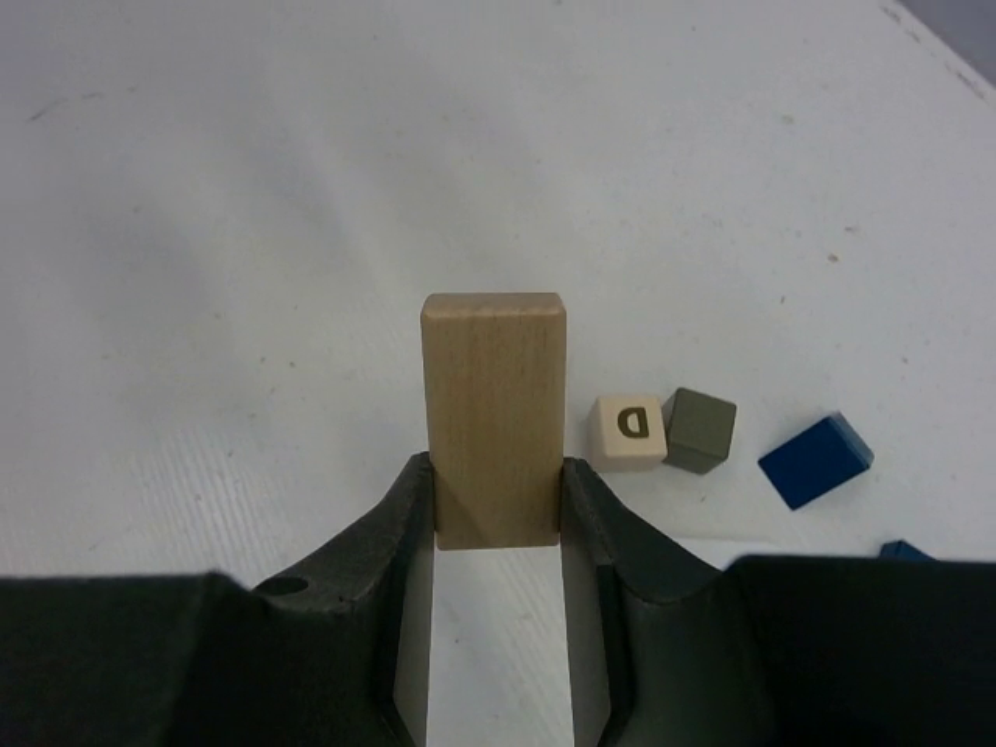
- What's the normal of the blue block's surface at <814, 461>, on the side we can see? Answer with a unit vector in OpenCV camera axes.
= (-0.56, 0.02, -0.83)
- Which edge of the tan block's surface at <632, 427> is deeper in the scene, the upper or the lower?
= upper
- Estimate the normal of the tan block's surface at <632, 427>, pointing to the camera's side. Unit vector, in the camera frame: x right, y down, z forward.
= (0.04, -0.40, -0.92)
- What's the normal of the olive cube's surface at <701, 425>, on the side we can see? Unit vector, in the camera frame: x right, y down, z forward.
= (0.05, -0.42, -0.91)
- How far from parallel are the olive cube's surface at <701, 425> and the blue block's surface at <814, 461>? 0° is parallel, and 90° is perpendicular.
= 44 degrees
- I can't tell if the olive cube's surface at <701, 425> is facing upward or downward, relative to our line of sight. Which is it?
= up
